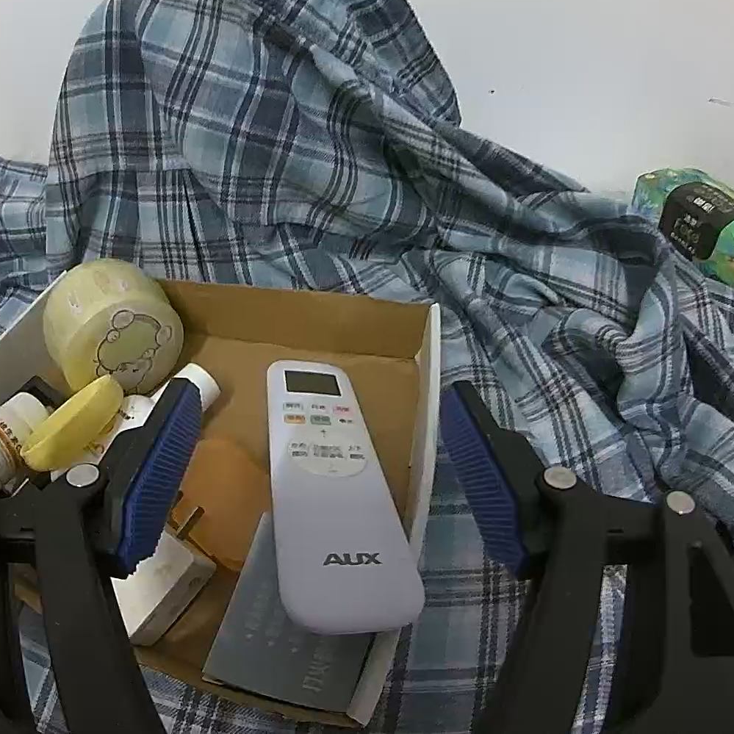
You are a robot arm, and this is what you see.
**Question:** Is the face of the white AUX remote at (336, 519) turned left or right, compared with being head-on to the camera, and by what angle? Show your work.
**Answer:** Normal (right, down, forward): x=0.15, y=-0.86, z=-0.48
Result: 10° right.

